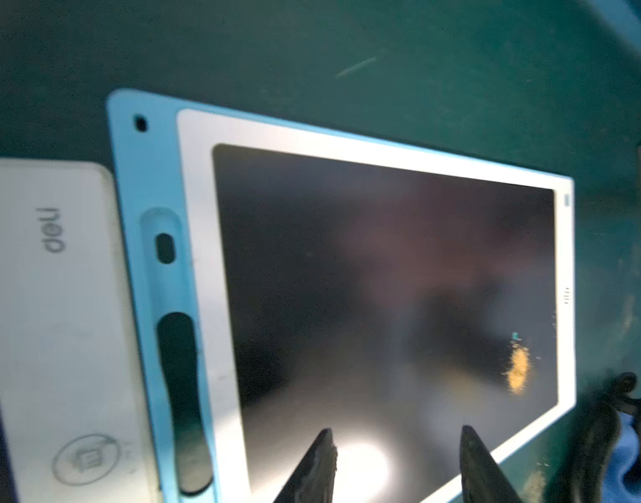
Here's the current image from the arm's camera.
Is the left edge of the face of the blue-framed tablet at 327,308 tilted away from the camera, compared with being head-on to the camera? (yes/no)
No.

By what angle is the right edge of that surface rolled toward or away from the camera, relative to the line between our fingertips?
34 degrees away.

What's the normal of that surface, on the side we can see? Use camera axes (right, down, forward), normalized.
[0.32, -0.01, -0.95]

